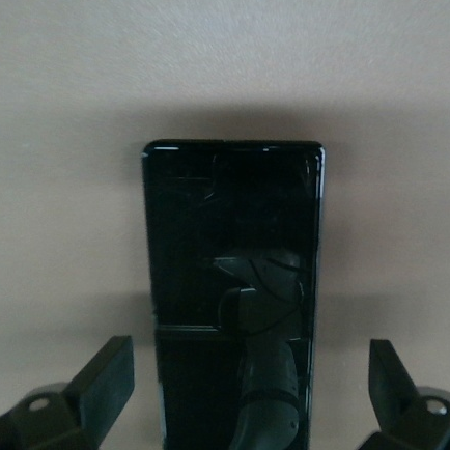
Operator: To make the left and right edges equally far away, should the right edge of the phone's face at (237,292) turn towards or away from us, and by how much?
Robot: Turn it away from us by 6 deg.
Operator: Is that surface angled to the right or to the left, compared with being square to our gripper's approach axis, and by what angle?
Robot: 0 deg.
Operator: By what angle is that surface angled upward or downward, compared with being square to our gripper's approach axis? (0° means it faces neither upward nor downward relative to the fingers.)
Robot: Downward by 9 deg.
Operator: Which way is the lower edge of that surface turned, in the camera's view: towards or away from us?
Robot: Away from us.
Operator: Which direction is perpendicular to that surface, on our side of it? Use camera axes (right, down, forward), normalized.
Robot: [-0.13, 0.32, -0.94]
